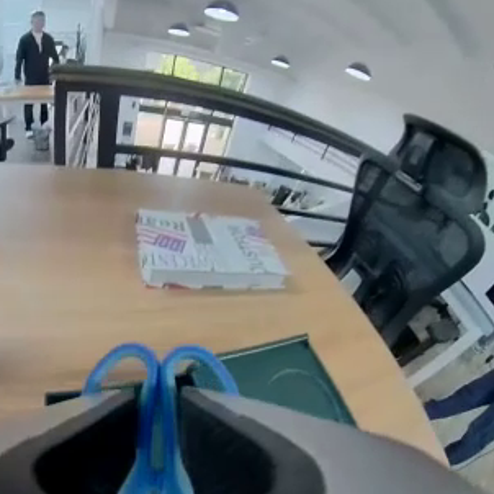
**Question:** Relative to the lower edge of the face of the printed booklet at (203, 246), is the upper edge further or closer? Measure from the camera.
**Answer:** further

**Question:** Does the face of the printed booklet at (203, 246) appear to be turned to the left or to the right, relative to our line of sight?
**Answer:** right

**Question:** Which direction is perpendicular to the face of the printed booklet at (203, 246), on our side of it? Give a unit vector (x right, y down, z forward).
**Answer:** (0.40, -0.77, -0.50)

